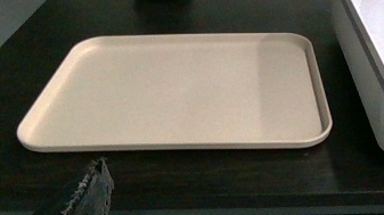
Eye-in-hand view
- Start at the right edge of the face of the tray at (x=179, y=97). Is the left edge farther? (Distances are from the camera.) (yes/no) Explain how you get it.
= Normal (right, down, forward): (-0.10, -0.81, -0.58)
Result: Yes
